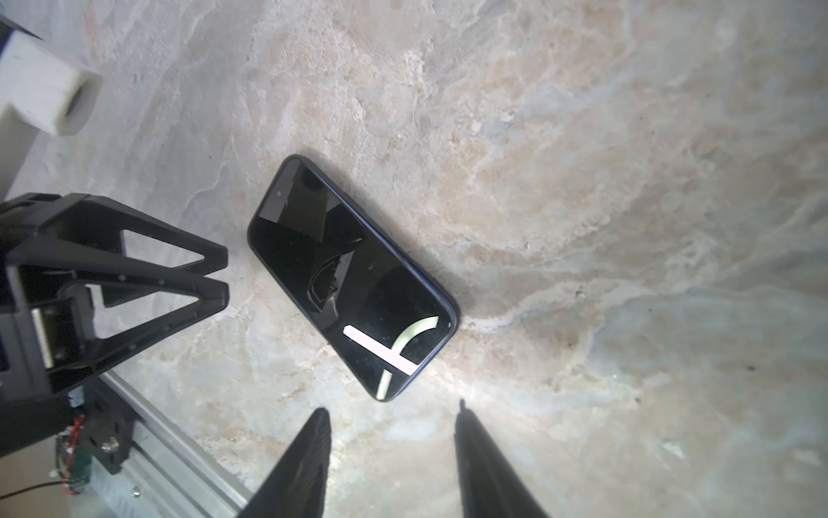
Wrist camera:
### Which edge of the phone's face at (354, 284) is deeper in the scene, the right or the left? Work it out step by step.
Normal (right, down, forward): x=-0.30, y=0.07, z=-0.95
Result: Left

